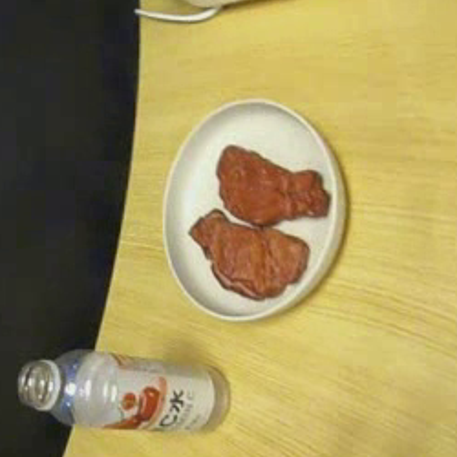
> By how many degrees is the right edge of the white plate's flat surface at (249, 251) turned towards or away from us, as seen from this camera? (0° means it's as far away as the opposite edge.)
Towards by 40 degrees
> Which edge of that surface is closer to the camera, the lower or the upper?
Lower
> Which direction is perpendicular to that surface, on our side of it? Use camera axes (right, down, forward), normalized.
[-0.67, -0.19, -0.72]
